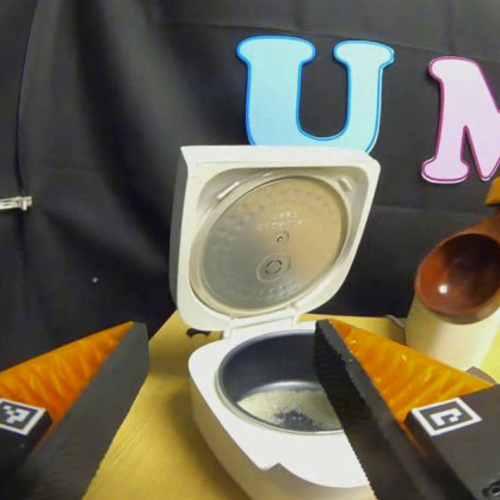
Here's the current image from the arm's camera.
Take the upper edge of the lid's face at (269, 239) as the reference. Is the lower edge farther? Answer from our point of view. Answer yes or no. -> Yes
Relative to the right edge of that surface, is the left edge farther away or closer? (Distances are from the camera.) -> Closer
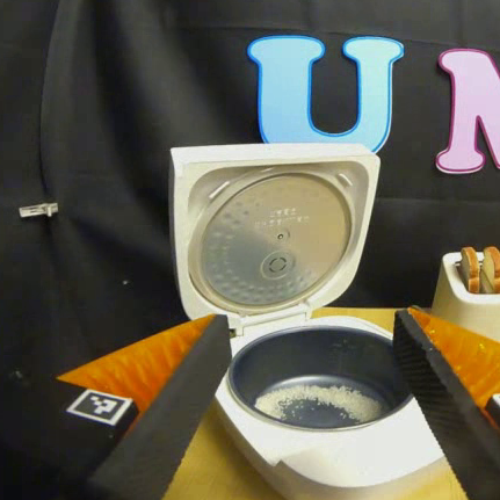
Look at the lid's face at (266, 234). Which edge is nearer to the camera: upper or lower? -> The upper edge
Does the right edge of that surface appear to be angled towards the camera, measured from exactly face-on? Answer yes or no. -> No
